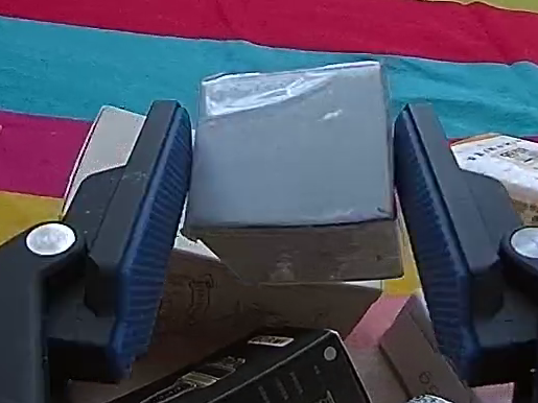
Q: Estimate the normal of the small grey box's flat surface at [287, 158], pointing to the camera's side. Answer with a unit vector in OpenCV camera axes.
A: (-0.21, -0.36, -0.91)
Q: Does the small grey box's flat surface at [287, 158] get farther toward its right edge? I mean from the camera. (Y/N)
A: N
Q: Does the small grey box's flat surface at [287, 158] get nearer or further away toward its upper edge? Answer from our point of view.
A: Further away.
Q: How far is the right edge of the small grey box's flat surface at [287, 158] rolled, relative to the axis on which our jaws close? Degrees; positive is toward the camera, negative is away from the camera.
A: 12
